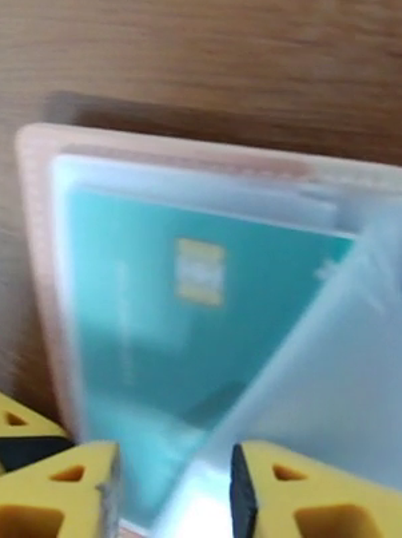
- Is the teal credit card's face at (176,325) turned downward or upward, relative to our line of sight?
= down
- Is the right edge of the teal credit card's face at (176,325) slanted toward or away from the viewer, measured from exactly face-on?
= toward
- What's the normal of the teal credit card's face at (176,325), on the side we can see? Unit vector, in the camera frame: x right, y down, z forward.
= [-0.51, 0.36, -0.78]
